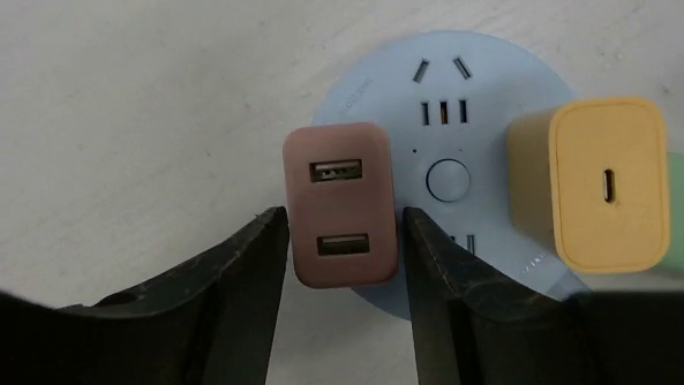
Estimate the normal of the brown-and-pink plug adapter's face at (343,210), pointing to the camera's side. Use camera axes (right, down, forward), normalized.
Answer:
[-0.06, 0.12, -0.99]
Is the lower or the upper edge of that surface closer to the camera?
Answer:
Upper
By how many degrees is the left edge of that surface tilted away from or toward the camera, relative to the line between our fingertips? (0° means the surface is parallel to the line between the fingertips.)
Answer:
1 degree away
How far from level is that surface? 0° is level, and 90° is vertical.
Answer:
3 degrees
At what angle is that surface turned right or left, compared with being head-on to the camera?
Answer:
3 degrees left
